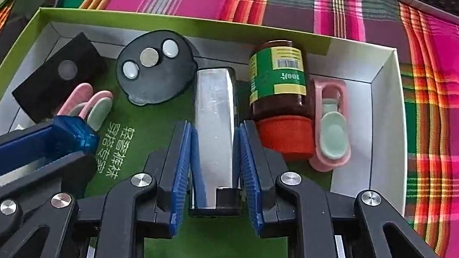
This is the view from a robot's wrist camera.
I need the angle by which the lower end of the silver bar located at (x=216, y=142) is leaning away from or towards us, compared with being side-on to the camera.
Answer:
24° towards us
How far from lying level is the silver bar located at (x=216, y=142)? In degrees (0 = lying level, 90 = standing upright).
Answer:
5°
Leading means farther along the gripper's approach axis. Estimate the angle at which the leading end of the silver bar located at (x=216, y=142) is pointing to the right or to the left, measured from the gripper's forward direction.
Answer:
1° to the right
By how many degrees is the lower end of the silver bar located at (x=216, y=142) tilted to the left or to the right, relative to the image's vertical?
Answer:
1° to the left
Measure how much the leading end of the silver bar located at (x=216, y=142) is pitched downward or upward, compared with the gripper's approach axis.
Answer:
36° upward
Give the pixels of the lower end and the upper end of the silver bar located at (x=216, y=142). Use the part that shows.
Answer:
(x=215, y=216) and (x=217, y=67)
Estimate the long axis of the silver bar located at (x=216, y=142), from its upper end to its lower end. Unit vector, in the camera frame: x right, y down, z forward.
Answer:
x=0.02, y=0.91, z=-0.42
